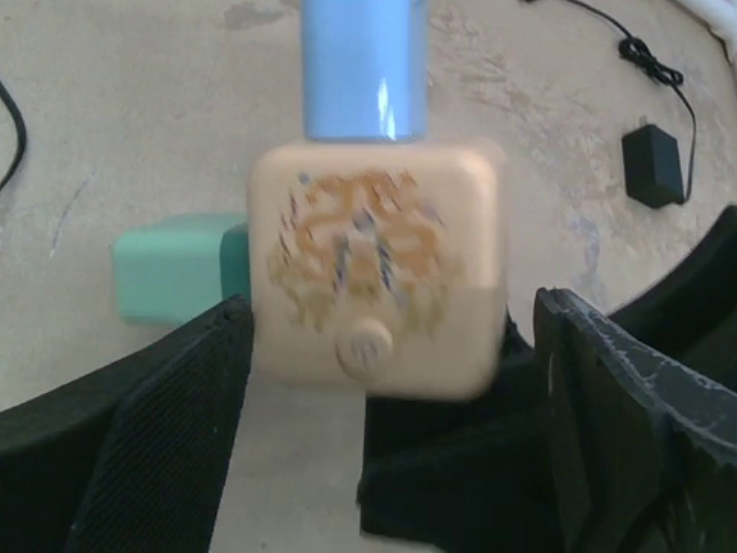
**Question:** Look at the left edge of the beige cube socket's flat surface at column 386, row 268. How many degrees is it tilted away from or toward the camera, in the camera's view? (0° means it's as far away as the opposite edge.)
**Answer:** 9 deg away from the camera.

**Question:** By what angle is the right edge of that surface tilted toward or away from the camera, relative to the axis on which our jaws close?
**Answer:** 6 deg toward the camera.

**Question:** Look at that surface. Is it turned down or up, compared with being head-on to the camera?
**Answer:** Up.

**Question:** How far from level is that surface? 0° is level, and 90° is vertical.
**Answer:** 45 deg.

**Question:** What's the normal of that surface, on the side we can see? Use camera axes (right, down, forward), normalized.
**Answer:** x=-0.19, y=-0.13, z=-0.97

